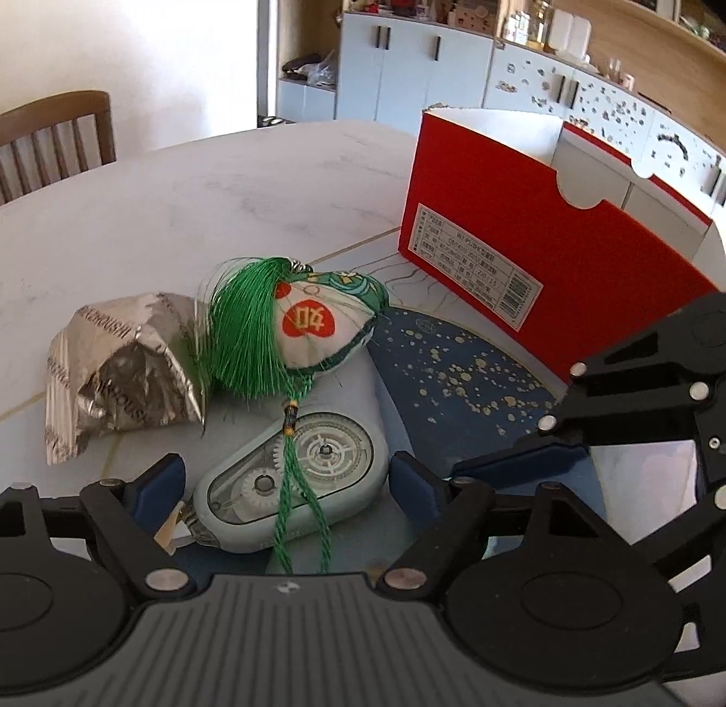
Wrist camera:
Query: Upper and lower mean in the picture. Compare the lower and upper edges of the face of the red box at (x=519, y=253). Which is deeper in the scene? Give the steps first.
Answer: Normal (right, down, forward): [-0.71, 0.42, -0.56]
Result: Lower.
